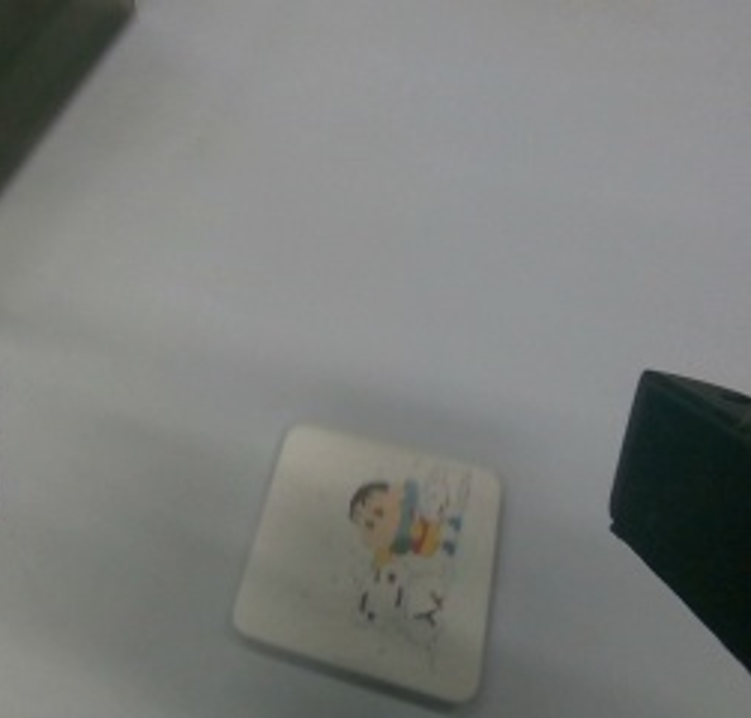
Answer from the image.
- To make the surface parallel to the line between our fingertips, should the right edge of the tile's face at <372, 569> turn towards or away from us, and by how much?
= turn it 6° away from us
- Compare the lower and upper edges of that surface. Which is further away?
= upper
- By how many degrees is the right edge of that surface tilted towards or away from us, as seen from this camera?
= 5° away
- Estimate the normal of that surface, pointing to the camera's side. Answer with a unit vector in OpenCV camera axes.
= [0.09, -0.52, -0.85]
